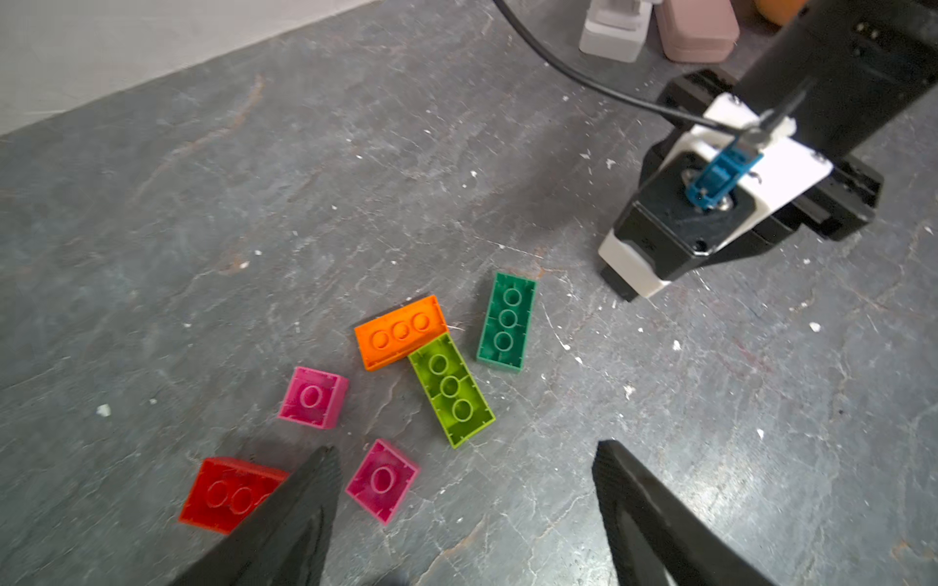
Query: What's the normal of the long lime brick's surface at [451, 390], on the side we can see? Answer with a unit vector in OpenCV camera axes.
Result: x=-0.11, y=-0.41, z=-0.91
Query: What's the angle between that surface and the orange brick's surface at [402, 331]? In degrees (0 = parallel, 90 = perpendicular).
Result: 12°
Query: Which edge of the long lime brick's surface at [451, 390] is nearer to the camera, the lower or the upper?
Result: the lower edge
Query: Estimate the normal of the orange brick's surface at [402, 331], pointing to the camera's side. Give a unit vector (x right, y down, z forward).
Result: x=0.05, y=-0.28, z=-0.96
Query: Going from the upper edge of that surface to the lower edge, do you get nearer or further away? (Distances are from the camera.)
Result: nearer
